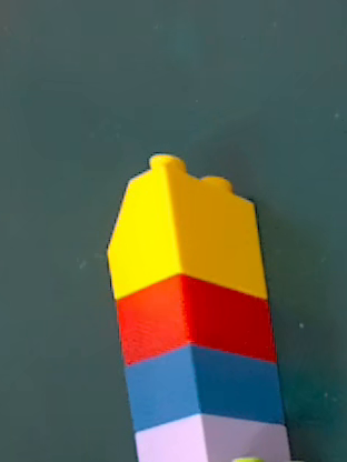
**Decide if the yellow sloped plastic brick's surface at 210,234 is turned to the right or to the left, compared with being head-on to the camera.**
Right.

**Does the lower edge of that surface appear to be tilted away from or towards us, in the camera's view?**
Towards.

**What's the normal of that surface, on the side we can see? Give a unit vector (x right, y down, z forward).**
(0.61, -0.34, -0.71)

